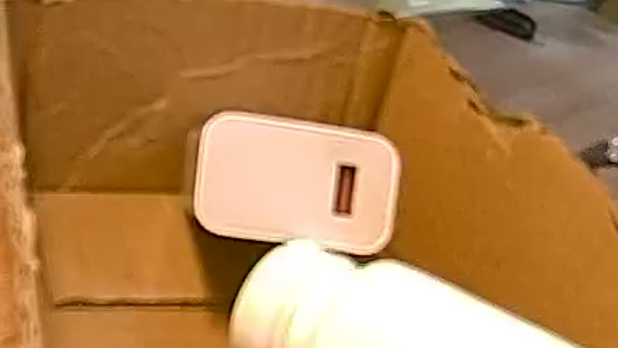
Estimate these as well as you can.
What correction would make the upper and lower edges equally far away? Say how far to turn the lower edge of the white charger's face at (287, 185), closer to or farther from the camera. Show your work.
Normal (right, down, forward): [0.16, -0.03, -0.99]
Result: Turn it 1° farther from the camera
